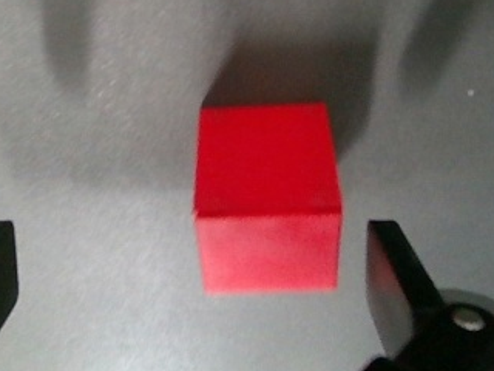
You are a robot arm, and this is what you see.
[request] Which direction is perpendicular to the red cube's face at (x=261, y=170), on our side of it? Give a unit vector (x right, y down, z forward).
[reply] x=-0.05, y=-0.65, z=-0.76
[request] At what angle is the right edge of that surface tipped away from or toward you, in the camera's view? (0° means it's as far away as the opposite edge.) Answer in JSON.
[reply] {"direction": "toward", "degrees": 3}
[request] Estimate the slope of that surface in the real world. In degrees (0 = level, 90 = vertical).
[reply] 89 degrees.
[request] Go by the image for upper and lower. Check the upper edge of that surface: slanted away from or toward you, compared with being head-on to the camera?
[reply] Away.
